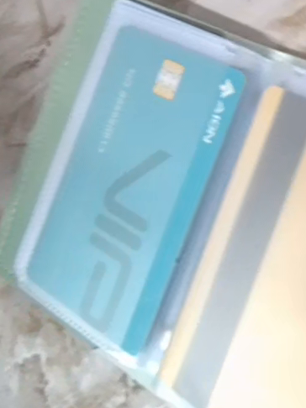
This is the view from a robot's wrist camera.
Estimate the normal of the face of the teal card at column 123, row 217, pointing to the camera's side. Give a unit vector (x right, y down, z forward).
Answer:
(-0.61, -0.13, -0.78)
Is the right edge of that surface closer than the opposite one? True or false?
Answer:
true
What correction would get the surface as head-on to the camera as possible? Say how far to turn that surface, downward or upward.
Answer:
turn it down by 8°
